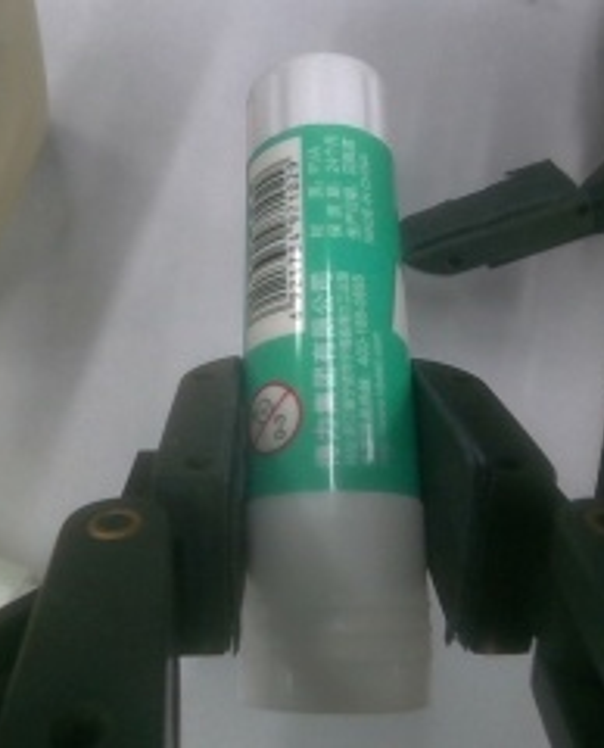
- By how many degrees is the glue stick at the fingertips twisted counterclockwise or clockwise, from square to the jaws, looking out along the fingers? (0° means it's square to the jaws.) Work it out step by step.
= Ends: upper (x=309, y=55); lower (x=345, y=711)
Axis, lower to upper (right, down, forward): [-0.04, -0.95, 0.31]
Fingers: [-0.06, -0.30, 0.95]
Result: 2° counterclockwise
